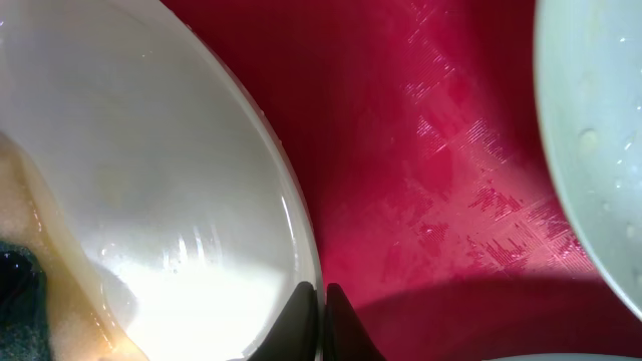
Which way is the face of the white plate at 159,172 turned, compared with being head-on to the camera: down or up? Down
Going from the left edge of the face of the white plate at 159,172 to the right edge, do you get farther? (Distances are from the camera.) No
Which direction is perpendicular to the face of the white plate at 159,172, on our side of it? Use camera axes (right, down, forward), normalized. (-0.23, 0.35, -0.91)
